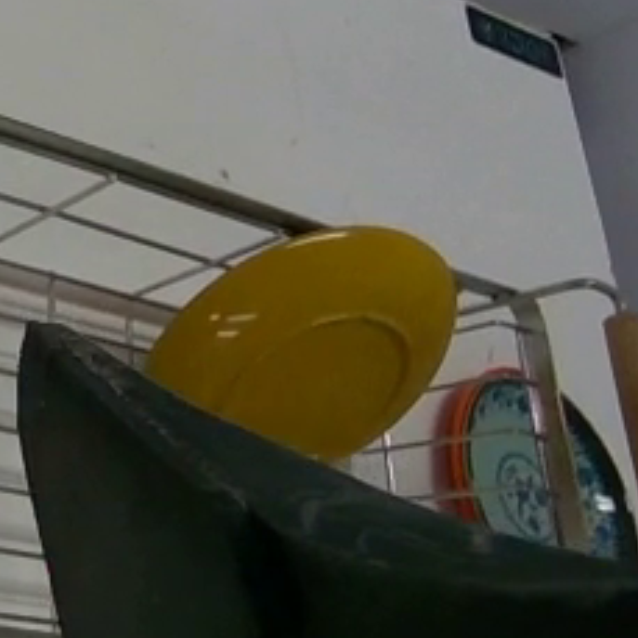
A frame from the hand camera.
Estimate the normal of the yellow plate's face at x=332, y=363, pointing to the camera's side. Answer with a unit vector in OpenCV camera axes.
(0.55, 0.58, -0.61)
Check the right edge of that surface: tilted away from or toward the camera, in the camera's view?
Away
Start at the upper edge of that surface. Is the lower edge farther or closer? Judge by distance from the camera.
Farther
